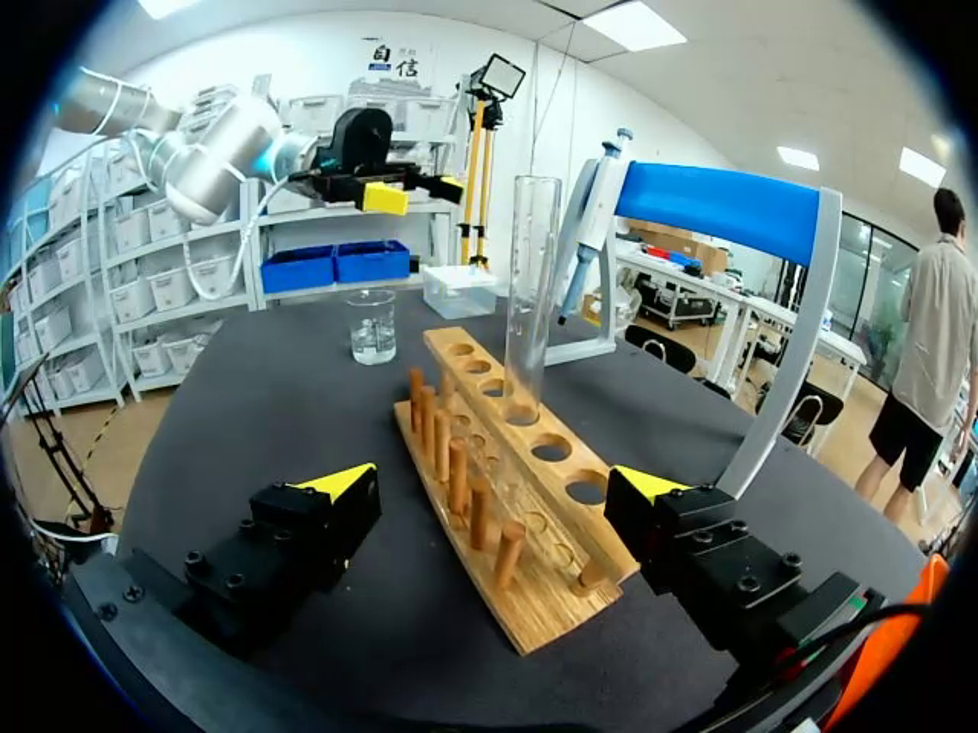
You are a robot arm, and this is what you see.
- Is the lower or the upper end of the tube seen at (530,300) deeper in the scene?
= Lower.
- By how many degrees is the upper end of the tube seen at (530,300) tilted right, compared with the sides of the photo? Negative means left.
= 4
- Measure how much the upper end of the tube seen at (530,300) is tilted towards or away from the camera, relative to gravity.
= Towards by 2 deg.
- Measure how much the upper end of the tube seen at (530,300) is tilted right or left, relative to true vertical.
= Left by 2 deg.
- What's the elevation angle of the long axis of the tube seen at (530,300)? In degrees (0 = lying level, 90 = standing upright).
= 87 deg.
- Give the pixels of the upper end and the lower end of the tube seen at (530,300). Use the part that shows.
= (538,176) and (519,424)
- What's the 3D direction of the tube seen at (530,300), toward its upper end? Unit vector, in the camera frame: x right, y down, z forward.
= [0.02, -0.86, -0.51]
